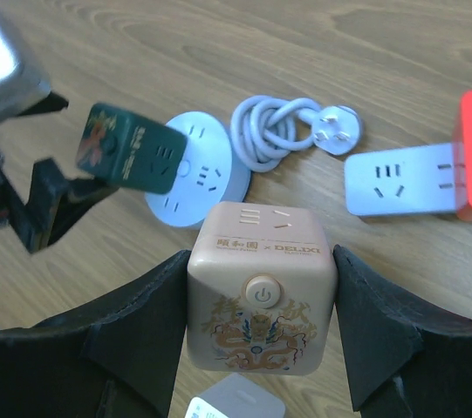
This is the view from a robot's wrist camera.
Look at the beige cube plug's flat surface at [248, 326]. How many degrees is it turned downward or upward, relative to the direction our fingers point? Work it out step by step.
Normal (right, down, forward): x=-0.07, y=0.38, z=-0.92
Fingers: x=0.07, y=-0.76, z=0.64
Result: 27 degrees up.
